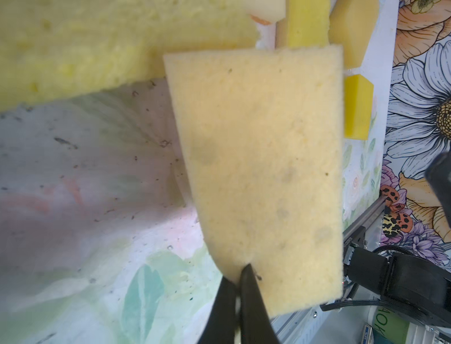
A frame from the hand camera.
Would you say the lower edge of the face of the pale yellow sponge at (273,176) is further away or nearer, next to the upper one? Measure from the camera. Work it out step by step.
Normal (right, down, forward): x=0.13, y=0.19, z=-0.97
Result: Further away.
